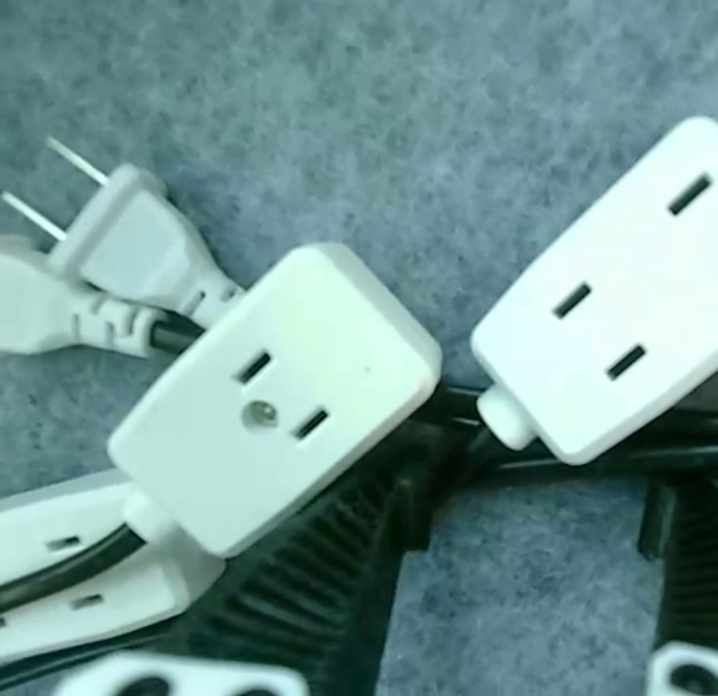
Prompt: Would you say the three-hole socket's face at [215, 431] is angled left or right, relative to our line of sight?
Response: left

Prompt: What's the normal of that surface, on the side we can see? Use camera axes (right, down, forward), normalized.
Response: [-0.31, 0.18, -0.93]

